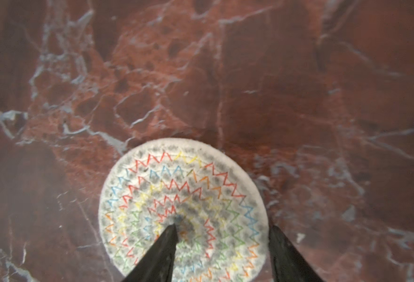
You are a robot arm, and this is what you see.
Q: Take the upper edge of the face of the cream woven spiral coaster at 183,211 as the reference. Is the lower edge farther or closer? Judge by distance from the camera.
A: Farther
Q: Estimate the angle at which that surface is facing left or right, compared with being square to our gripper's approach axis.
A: Left by 7°
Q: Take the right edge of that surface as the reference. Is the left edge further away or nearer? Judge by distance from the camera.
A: Further away
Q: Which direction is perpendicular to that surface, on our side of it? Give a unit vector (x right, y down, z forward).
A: x=-0.21, y=0.18, z=-0.96
